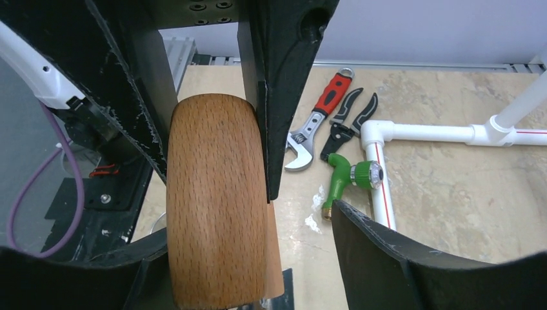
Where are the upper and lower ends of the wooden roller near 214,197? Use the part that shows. 215,94 and 213,309
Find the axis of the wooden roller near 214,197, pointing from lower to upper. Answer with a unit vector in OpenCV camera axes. [-0.04, -0.97, 0.24]
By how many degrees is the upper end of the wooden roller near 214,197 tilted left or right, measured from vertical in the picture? 0°
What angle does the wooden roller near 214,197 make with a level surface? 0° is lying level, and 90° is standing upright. 18°
